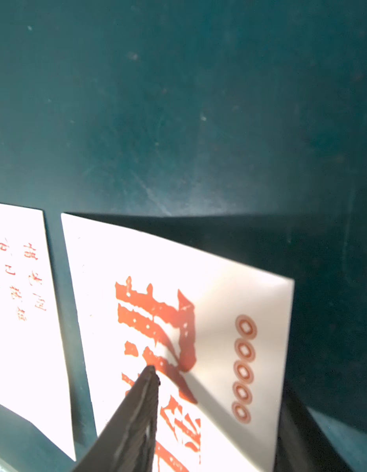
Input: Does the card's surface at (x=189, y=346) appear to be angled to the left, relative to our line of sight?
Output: yes
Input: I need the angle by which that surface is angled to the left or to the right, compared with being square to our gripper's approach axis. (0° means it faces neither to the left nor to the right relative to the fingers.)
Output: 34° left
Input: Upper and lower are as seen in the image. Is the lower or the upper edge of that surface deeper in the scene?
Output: lower
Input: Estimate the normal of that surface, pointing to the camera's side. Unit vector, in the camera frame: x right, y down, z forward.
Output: [-0.61, 0.21, -0.76]
